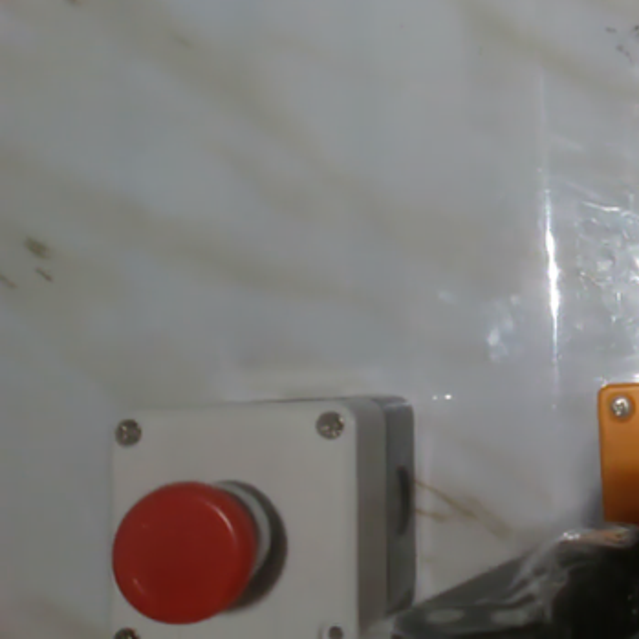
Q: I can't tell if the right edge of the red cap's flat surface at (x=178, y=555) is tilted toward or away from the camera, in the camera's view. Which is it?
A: Toward.
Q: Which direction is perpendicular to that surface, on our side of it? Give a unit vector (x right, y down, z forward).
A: x=-0.29, y=-0.08, z=-0.95
